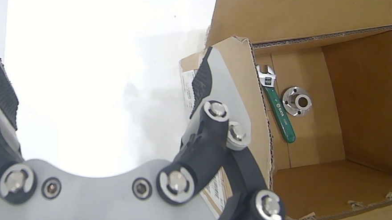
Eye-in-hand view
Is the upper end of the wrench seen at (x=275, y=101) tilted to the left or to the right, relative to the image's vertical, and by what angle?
Left by 21 degrees.
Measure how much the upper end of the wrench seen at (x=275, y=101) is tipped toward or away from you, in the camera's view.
Toward by 11 degrees.
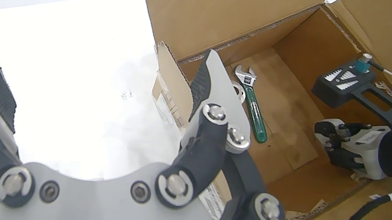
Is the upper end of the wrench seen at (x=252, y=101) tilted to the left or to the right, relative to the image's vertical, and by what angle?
Left by 14 degrees.
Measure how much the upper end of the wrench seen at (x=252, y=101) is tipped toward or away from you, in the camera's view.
Away by 8 degrees.
